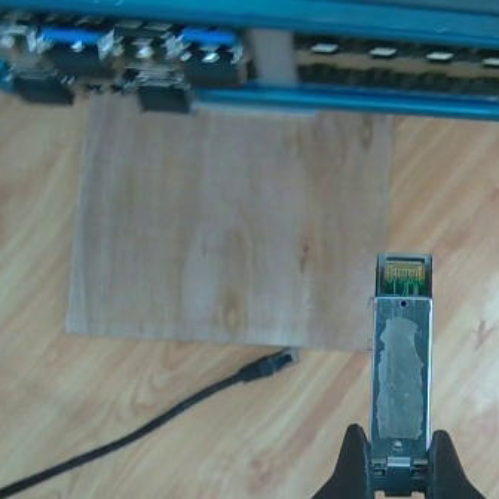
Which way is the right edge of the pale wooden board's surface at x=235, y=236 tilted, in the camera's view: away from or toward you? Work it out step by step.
Normal (right, down, forward): x=-0.16, y=-0.24, z=-0.96
Result: Toward

